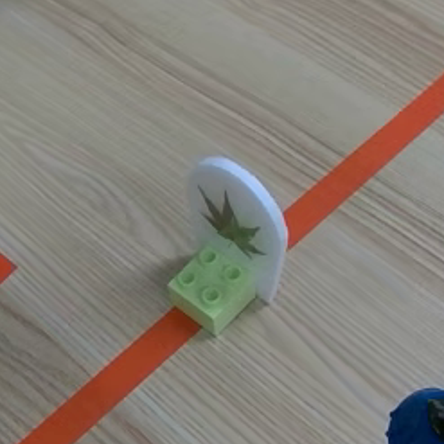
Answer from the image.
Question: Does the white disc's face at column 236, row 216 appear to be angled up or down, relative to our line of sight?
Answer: Down

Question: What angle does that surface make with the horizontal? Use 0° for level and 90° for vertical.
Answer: 88 degrees

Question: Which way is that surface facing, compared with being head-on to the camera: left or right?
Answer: Left

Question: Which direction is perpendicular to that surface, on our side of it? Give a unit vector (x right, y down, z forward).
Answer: x=-0.63, y=0.64, z=-0.44

